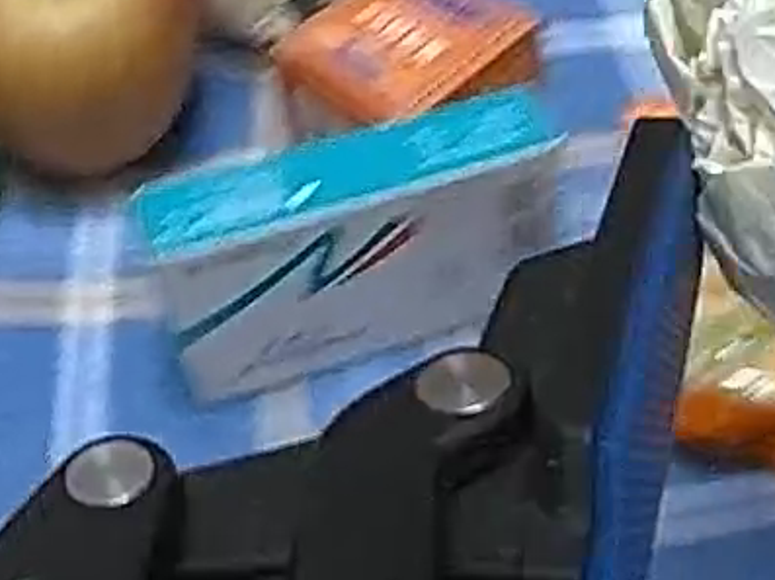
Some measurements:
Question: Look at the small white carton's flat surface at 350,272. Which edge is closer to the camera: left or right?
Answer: the left edge

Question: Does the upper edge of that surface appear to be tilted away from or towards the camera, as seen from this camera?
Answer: towards the camera

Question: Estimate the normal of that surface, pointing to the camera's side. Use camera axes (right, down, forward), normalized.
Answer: (0.32, 0.70, -0.64)

